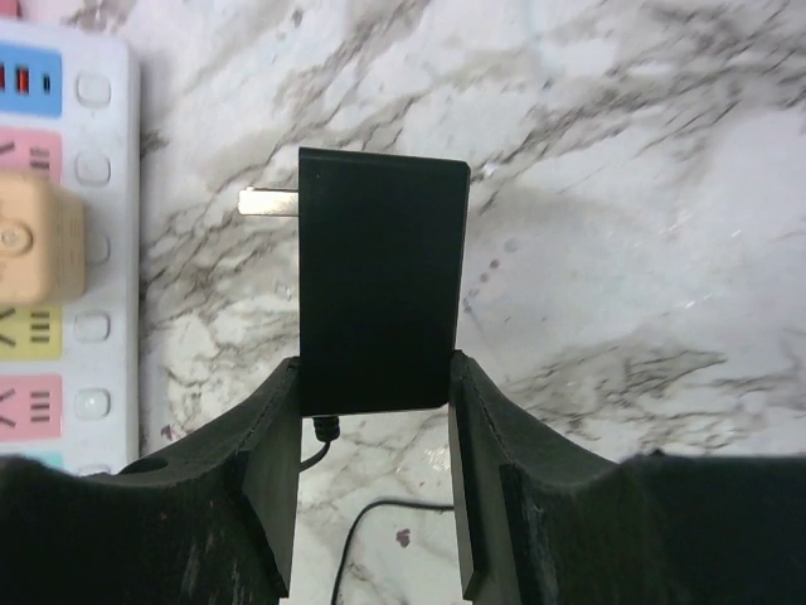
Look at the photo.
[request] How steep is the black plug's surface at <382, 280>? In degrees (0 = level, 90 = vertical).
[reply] 26 degrees
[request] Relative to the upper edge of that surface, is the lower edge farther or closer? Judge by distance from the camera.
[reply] Farther
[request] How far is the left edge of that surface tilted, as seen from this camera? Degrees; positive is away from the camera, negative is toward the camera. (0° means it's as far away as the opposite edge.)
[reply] -1
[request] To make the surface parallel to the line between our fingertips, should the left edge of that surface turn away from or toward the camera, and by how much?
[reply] Turn it 4 degrees away from the camera
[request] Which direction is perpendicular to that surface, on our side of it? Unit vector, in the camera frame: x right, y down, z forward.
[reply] (0.06, 0.30, -0.95)
